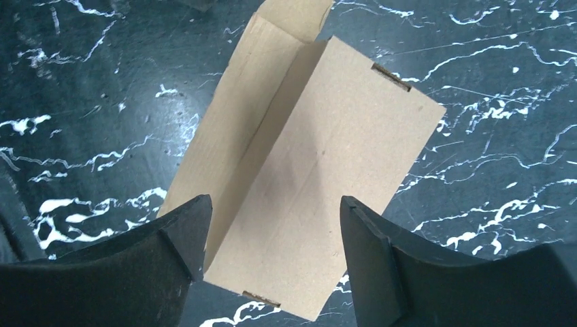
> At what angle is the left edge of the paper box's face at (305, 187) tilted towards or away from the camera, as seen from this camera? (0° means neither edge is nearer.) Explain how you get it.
Normal (right, down, forward): (0.12, 0.25, -0.96)
Result: towards by 10°
